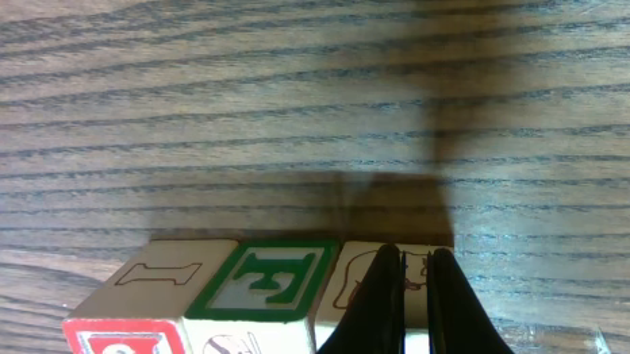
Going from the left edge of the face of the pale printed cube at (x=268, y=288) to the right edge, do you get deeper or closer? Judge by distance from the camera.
Closer.
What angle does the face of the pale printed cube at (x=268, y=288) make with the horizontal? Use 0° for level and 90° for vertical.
88°.
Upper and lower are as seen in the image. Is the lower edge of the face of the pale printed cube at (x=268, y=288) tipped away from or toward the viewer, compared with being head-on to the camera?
Toward.
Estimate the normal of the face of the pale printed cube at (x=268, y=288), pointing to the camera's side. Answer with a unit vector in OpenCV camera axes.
[-0.16, -0.90, -0.42]
